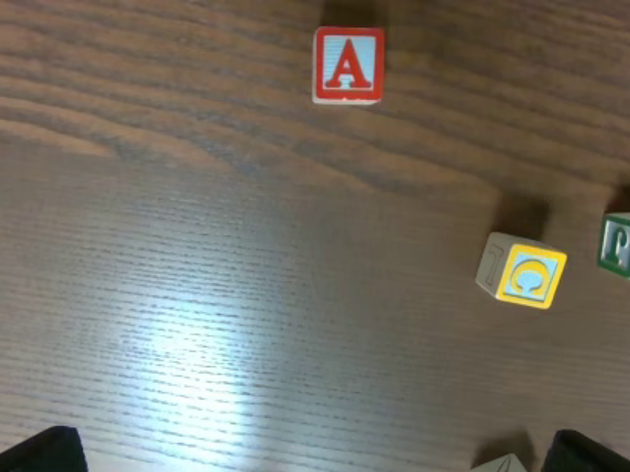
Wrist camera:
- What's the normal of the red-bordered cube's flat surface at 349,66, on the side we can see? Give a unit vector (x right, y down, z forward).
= [0.03, 0.21, -0.98]
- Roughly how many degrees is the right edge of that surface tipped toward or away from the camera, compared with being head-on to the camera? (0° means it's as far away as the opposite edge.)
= away from the camera by 5°
